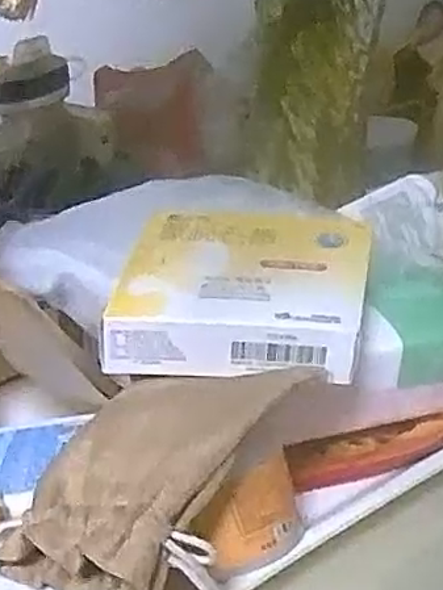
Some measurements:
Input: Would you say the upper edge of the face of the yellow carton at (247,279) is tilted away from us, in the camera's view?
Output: Yes.
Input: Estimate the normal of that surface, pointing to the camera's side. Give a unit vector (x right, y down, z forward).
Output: x=0.03, y=-0.85, z=-0.53
